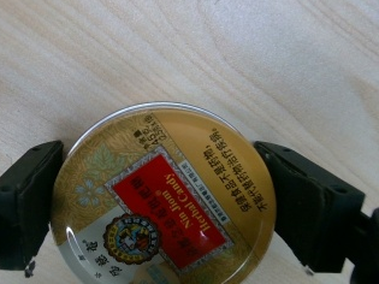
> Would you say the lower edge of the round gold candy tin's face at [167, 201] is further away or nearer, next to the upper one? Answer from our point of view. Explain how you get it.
Normal (right, down, forward): [0.20, 0.25, -0.95]
Result: Further away.
